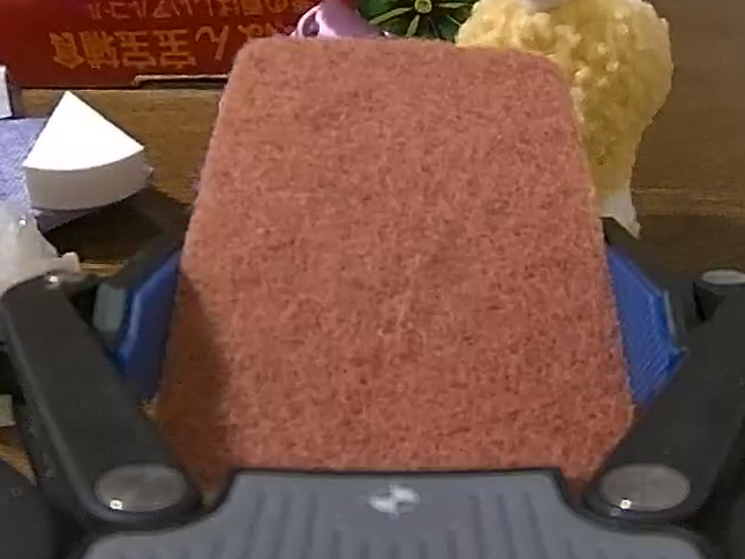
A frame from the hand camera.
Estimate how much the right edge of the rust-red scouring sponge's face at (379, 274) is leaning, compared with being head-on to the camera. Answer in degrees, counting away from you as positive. 3
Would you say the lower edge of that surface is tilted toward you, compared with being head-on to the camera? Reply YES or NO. YES
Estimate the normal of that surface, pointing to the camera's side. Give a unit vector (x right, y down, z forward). (0.03, -0.58, -0.81)
